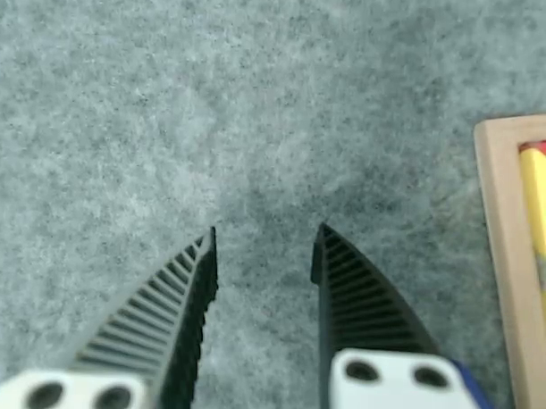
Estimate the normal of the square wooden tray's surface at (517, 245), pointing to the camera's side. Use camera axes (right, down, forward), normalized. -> (-0.02, -0.09, -1.00)
